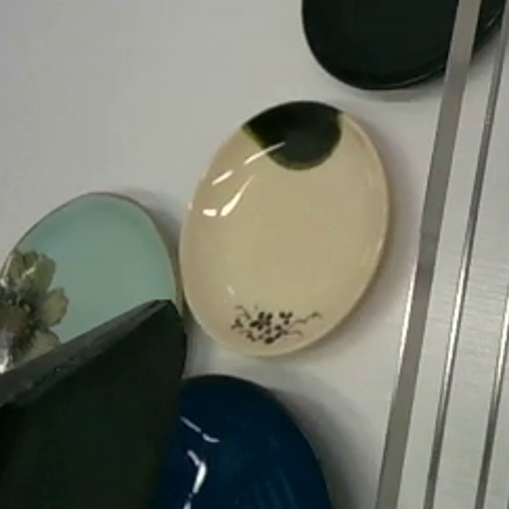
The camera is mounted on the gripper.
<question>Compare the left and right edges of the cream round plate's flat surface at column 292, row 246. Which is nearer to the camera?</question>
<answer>The right edge.</answer>
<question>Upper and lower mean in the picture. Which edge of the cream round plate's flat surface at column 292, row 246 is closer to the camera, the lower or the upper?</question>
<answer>The lower edge.</answer>
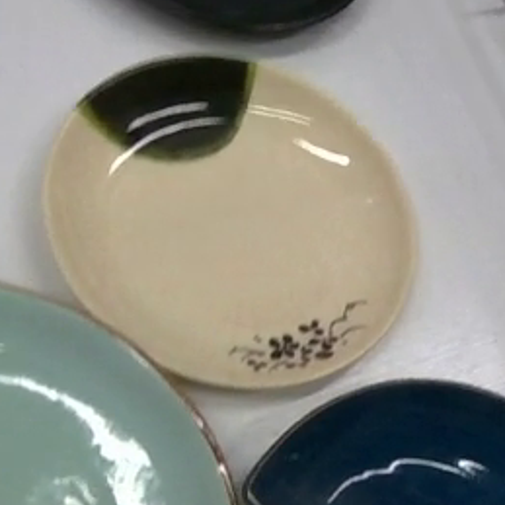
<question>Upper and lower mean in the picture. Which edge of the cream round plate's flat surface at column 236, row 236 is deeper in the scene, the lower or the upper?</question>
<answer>The upper edge.</answer>
